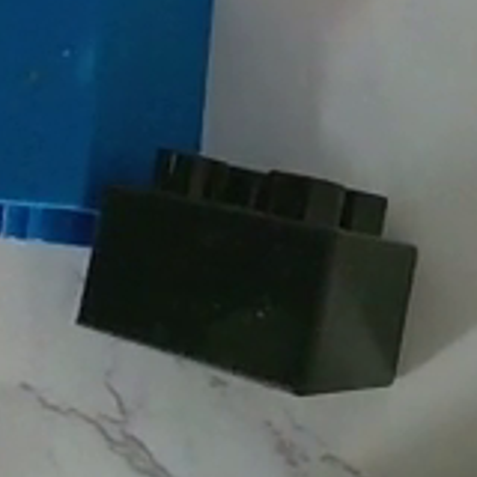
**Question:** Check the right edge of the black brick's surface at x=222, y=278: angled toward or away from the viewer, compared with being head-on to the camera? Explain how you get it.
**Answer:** Normal (right, down, forward): (-0.43, -0.04, -0.90)
Result: Toward

